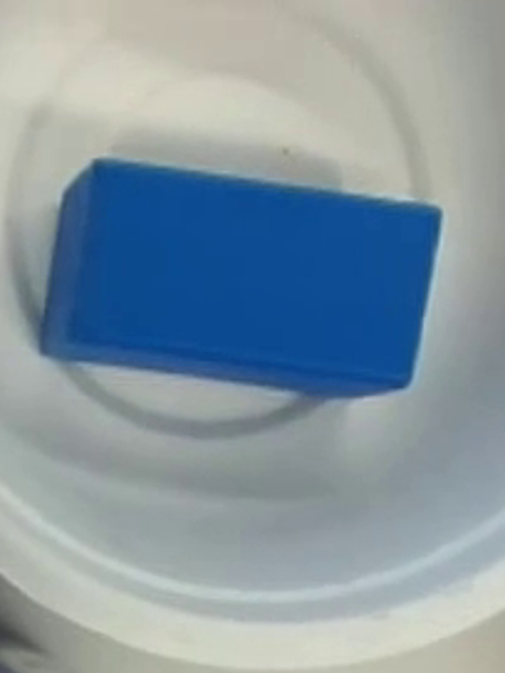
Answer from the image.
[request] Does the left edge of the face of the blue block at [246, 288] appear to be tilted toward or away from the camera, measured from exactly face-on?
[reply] toward
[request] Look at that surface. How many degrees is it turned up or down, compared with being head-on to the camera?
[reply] 0 deg
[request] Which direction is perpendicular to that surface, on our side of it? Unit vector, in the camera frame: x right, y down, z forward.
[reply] x=0.23, y=0.03, z=-0.97
